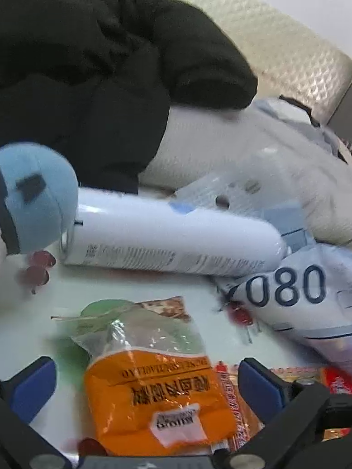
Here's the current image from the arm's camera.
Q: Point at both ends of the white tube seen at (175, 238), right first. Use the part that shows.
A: (286, 256) and (63, 224)
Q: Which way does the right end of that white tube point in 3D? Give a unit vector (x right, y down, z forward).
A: [0.89, 0.13, 0.44]
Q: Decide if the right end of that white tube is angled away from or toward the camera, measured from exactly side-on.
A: Away
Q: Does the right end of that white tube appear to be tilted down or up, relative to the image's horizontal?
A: Down
